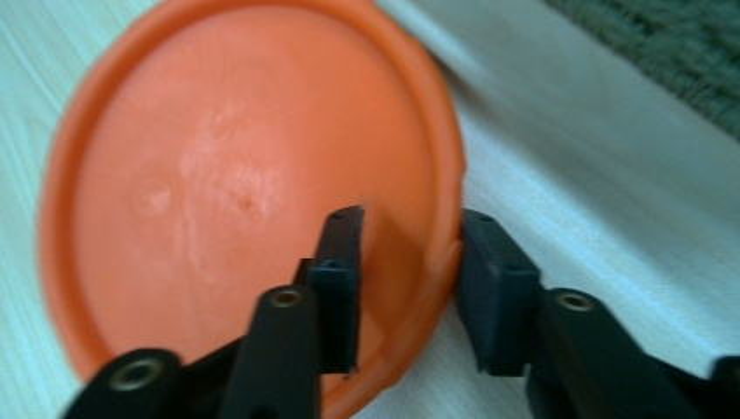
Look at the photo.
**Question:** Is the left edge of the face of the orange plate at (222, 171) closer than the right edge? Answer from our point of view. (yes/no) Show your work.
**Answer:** Normal (right, down, forward): [-0.21, -0.17, -0.96]
Result: No

